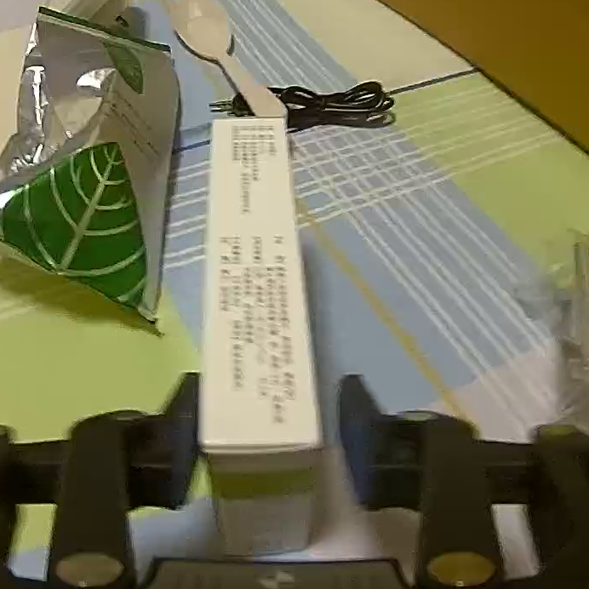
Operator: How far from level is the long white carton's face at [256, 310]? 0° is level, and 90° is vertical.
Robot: 2 degrees.
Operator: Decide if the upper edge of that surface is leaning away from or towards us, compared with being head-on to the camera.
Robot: Away from us.
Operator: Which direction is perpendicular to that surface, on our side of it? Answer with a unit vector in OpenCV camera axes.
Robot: [0.02, -0.64, -0.76]
